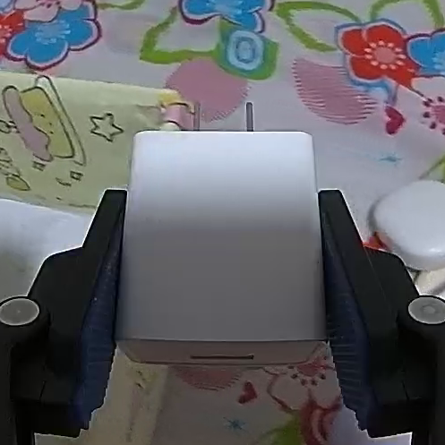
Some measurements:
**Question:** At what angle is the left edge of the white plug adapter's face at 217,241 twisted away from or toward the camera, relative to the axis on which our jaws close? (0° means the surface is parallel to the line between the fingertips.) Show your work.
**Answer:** Normal (right, down, forward): x=-0.06, y=-0.36, z=-0.93
Line between the fingertips: x=1.00, y=0.00, z=0.01
Result: 4 deg away from the camera

